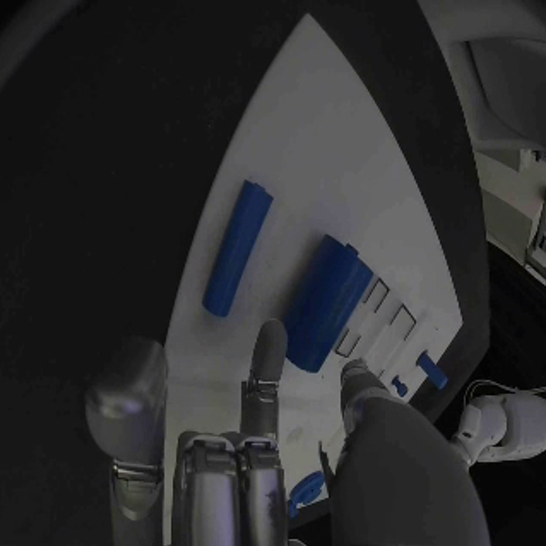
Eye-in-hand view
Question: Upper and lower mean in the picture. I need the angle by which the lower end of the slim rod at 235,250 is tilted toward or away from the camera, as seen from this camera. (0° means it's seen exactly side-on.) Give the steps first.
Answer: Ends: lower 213,315; upper 260,186
Axis, upper to lower (right, down, forward): [-0.46, 0.87, 0.16]
Result: 10 deg away from the camera

